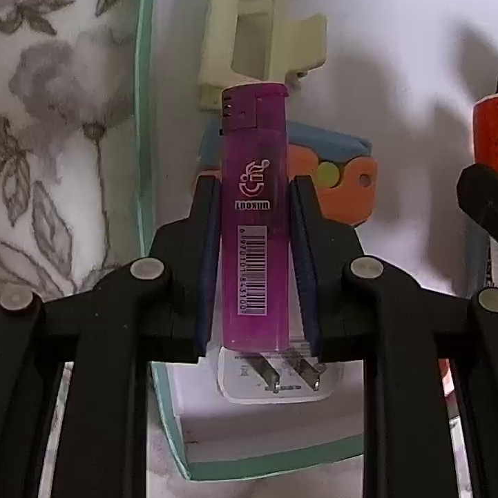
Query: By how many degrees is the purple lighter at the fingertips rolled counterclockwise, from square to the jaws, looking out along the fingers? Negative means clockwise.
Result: 0
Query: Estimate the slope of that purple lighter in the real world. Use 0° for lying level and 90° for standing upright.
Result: 0 degrees.
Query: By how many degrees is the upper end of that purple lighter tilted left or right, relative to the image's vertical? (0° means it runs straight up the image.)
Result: 0 degrees.
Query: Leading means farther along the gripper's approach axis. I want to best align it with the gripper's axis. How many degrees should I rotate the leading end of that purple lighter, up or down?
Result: Turn it 56 degrees down.
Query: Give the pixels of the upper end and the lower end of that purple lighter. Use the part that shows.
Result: (x=255, y=83) and (x=254, y=352)
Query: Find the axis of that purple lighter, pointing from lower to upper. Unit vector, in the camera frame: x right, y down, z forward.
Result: x=0.01, y=-1.00, z=-0.07
